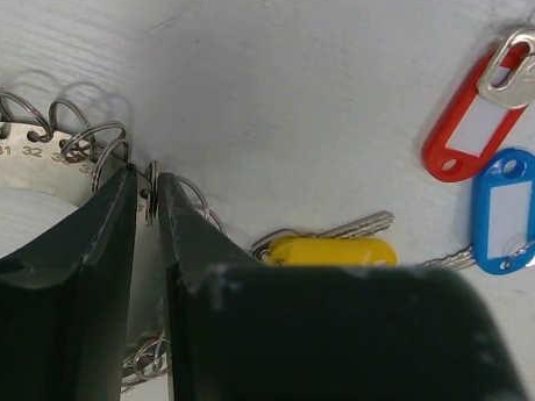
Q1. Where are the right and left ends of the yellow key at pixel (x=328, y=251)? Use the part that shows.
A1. (x=395, y=253) and (x=266, y=250)

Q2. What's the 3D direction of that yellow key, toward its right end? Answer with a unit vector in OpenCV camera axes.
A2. (0.97, 0.01, 0.26)

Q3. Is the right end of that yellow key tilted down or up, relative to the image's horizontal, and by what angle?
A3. 1 degree down

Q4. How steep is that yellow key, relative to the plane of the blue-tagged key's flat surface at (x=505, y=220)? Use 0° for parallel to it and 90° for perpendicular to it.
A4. 2 degrees

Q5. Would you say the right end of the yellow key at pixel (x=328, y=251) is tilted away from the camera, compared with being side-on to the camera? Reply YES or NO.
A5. YES

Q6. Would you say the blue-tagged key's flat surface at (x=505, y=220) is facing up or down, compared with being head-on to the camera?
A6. down

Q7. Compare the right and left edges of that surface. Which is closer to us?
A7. left

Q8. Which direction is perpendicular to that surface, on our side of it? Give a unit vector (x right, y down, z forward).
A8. (0.18, 0.48, -0.86)

